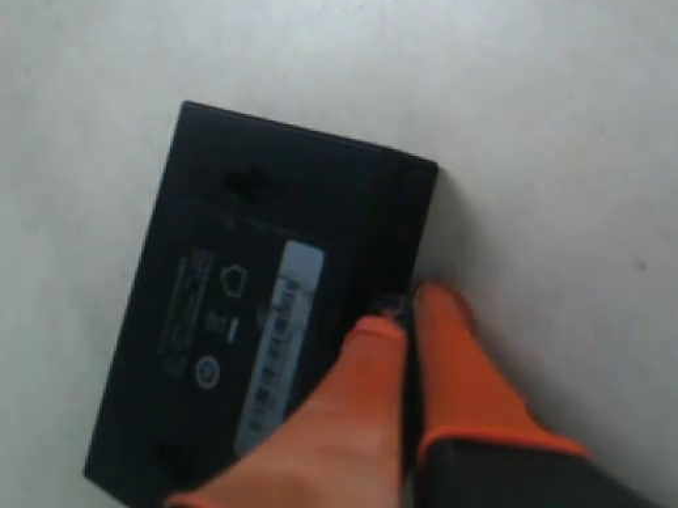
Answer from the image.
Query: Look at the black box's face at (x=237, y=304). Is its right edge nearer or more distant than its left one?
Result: nearer
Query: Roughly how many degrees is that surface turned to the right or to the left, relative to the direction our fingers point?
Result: 32° to the left
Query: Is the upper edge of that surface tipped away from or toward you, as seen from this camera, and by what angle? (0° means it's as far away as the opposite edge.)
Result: 4° toward me
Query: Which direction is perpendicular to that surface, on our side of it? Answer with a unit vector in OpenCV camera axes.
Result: [-0.56, 0.00, -0.83]
